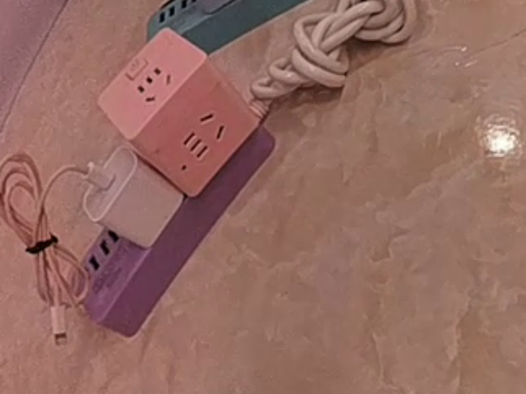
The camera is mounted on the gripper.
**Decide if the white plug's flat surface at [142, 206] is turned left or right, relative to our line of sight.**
right

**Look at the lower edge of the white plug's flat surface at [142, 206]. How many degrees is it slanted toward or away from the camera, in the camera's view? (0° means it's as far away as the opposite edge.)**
31° away

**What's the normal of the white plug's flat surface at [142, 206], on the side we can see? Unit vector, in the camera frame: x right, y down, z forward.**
(0.54, 0.47, -0.70)

